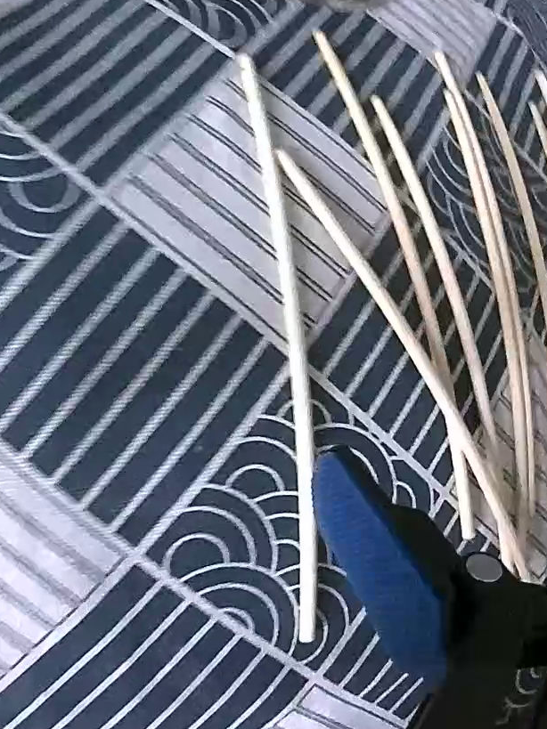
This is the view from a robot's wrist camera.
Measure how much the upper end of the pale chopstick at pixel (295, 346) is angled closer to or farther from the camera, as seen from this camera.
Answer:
Farther by 8°.
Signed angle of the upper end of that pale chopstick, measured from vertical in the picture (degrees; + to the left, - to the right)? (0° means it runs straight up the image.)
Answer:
6
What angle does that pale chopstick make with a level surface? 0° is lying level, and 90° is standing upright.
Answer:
0°.
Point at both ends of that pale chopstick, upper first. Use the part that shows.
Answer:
(244, 54) and (306, 641)
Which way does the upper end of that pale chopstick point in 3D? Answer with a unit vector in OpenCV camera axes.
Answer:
(-0.10, -0.99, 0.07)
